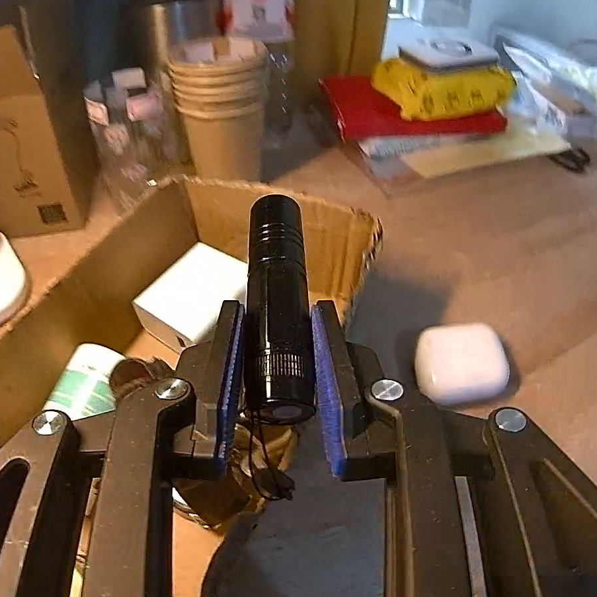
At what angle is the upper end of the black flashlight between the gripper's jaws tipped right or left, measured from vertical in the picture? 1 degree left
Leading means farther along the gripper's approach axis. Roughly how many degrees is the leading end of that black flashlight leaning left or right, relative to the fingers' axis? 1 degree left
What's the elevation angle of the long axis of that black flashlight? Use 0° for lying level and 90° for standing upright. 3 degrees
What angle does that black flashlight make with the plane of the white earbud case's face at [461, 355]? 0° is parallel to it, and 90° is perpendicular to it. 4 degrees
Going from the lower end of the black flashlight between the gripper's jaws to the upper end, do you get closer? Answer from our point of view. no
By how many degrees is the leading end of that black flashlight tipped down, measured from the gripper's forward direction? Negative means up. -26
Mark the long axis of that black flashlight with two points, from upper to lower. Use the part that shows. [275, 194] and [278, 447]
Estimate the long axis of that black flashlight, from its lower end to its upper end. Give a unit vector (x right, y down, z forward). (-0.05, -0.81, 0.58)
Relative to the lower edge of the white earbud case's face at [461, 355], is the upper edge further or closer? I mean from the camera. further
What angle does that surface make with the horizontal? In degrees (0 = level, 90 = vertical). 1 degree
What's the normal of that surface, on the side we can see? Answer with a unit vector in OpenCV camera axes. (0.00, -0.64, -0.77)
